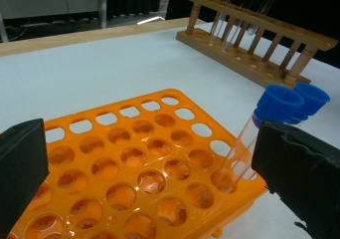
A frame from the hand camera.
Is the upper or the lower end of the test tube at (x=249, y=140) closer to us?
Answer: Upper.
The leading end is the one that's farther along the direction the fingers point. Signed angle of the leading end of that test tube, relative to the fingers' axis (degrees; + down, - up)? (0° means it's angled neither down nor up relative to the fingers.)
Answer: 64
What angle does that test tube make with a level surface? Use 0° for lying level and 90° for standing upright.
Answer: 87°.
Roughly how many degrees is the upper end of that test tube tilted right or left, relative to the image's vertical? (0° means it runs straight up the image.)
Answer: Right by 32°.
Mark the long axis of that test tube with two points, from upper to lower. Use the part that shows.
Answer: (x=283, y=86) and (x=218, y=189)
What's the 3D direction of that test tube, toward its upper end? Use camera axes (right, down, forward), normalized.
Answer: x=0.16, y=-0.73, z=-0.66
